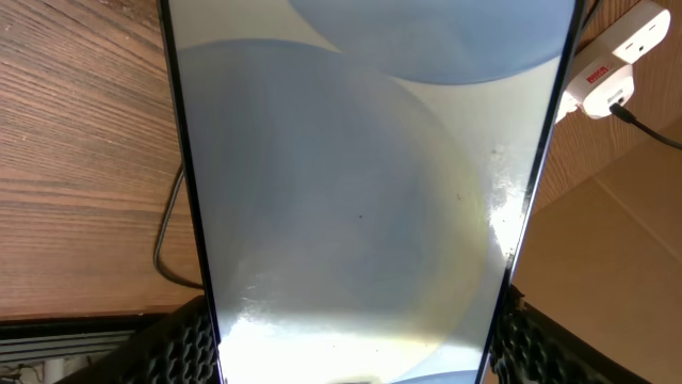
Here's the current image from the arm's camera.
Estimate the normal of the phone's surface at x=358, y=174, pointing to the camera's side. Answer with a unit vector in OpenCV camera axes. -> (0.03, 0.43, -0.90)
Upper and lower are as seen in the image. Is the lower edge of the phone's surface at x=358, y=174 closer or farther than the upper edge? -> farther
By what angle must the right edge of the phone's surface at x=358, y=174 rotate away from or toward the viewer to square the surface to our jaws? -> turn it 2 deg toward the viewer
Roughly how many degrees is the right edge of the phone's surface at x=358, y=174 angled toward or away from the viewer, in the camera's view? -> 5 deg away
